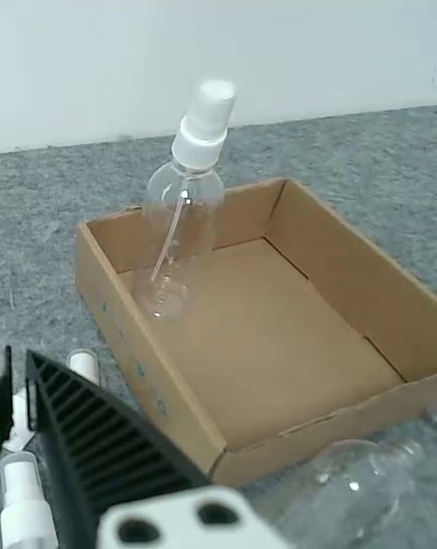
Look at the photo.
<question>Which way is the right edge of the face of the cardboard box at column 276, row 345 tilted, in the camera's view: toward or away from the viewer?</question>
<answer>away</answer>
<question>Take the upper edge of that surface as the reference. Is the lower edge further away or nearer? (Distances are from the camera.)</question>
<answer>nearer</answer>
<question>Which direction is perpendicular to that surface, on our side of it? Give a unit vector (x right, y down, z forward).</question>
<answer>[0.22, -0.70, -0.68]</answer>
